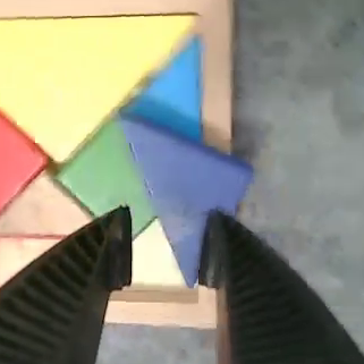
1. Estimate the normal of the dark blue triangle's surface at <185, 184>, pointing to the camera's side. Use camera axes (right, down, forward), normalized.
x=-0.12, y=0.31, z=-0.94
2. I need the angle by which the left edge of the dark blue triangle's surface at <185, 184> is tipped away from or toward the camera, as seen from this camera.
Away from the camera by 7°
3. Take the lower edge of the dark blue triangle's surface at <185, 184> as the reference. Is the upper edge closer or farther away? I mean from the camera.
Closer
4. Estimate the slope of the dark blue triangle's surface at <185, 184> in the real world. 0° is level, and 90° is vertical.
1°
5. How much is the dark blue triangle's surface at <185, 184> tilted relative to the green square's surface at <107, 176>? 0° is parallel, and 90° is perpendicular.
2°
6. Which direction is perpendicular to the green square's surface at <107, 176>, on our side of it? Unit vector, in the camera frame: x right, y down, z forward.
x=-0.10, y=0.29, z=-0.95
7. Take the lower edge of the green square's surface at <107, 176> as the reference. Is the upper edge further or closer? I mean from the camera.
Closer
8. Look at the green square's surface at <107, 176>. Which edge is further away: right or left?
The left edge
